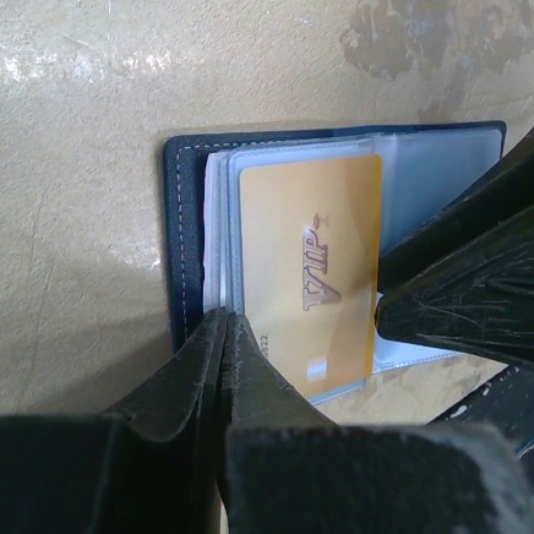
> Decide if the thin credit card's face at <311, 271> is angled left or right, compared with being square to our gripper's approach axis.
Right.
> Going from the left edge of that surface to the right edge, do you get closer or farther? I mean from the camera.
Farther.
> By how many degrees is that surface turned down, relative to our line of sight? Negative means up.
18
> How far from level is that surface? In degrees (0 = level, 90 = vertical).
5°.
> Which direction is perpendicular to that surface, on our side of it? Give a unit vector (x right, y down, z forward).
(0.51, 0.25, -0.82)
